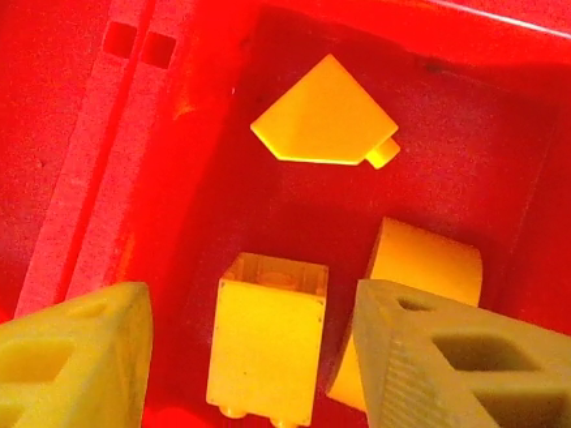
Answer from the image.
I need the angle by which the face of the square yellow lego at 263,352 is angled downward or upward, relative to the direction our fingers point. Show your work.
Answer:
Normal (right, down, forward): x=-0.10, y=0.19, z=-0.98
Fingers: x=-0.06, y=-0.60, z=0.80
Result: upward by 26°
